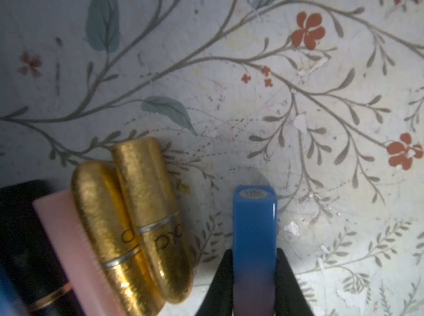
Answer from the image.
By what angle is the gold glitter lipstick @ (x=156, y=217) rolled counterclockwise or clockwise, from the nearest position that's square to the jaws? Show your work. Ends: upper (x=133, y=140); lower (x=180, y=302)
Axis, lower to upper (right, down, forward): (-0.24, -0.97, -0.07)
Fingers: (0.20, -0.45, 0.87)
Result: Counterclockwise by 13 degrees
